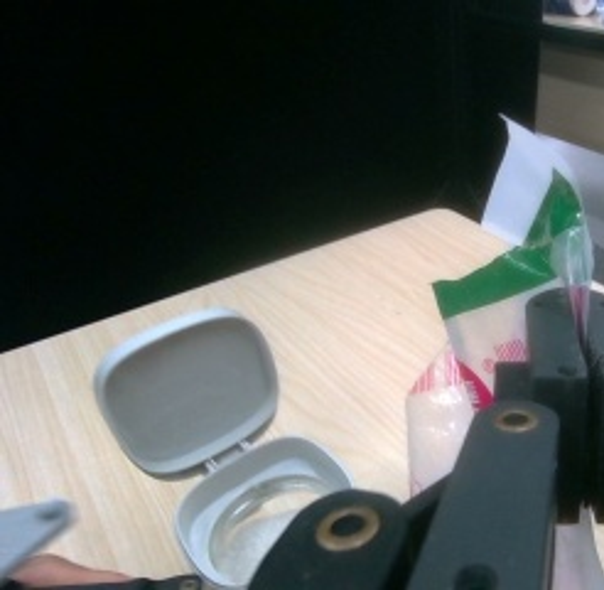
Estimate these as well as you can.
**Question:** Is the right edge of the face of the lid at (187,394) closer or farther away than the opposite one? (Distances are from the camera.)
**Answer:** farther away

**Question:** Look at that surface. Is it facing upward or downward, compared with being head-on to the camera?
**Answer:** down

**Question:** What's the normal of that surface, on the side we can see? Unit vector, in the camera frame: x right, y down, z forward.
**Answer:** (0.52, 0.36, -0.78)

